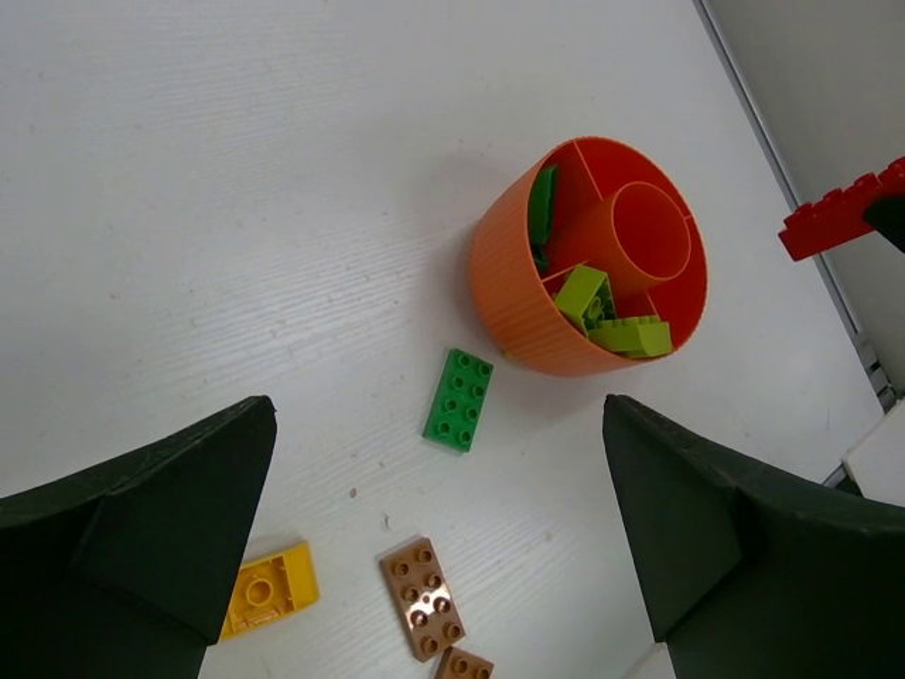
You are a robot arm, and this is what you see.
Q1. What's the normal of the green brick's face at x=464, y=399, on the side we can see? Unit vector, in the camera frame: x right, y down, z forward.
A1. x=0.41, y=-0.24, z=-0.88

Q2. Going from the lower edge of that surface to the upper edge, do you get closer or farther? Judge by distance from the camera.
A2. Farther.

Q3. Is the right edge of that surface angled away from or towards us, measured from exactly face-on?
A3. Away.

